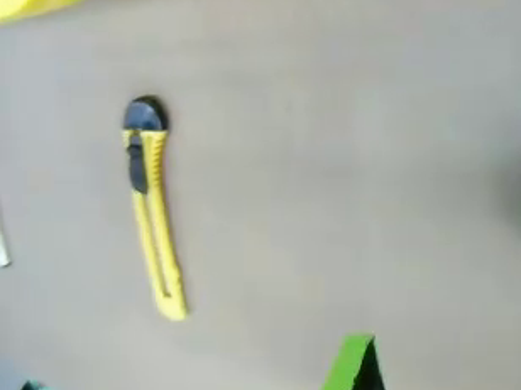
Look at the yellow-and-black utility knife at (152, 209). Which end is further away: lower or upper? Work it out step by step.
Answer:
Ends: upper (139, 97); lower (174, 321)
Axis, lower to upper (right, down, forward): [-0.09, -0.94, -0.34]
Result: Lower
